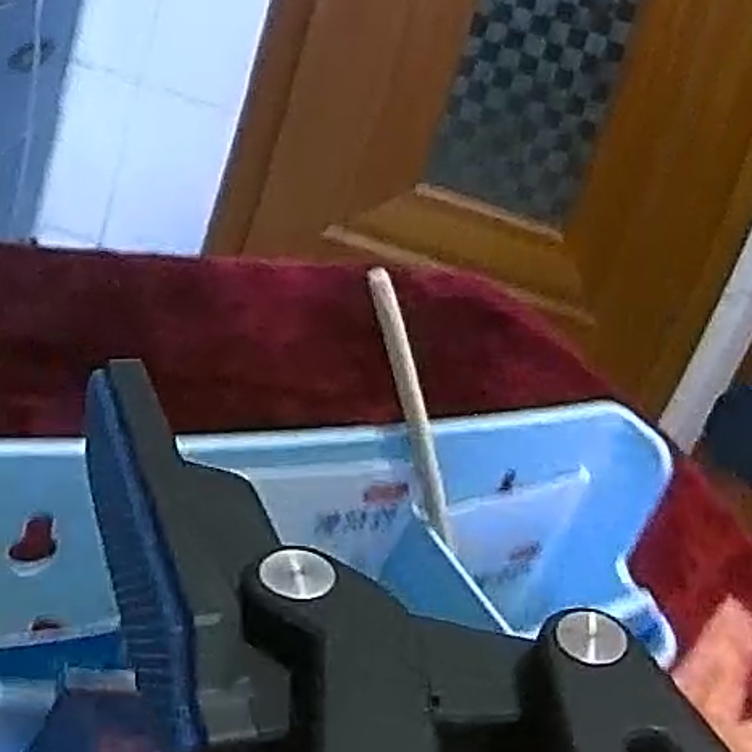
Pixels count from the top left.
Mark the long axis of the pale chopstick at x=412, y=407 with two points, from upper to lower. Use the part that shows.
x=377, y=266 and x=442, y=548
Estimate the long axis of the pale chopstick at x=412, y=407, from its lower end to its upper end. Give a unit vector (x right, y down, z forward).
[-0.24, -0.86, -0.45]
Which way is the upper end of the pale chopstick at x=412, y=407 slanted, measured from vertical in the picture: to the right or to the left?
left
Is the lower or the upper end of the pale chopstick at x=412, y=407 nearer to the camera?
the upper end
